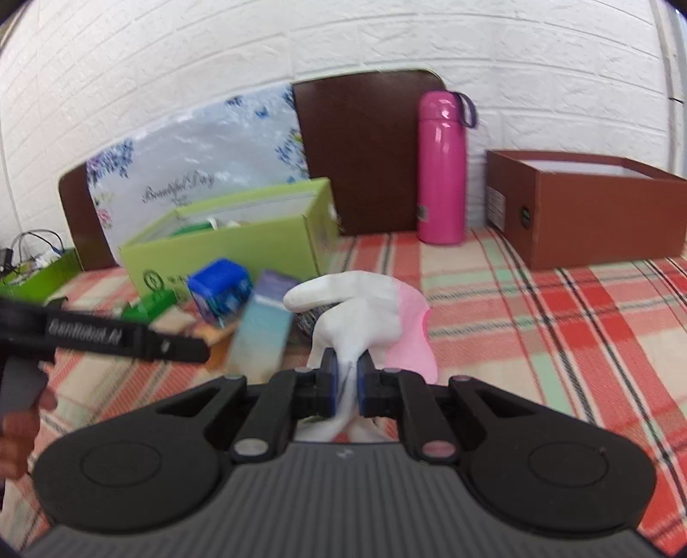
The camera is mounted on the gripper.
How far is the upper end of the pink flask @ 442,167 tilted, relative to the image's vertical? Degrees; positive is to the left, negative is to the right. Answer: -2
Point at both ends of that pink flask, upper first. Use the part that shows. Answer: 443,90 and 437,244
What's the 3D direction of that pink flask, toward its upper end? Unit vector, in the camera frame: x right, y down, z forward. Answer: x=0.01, y=-0.94, z=-0.35
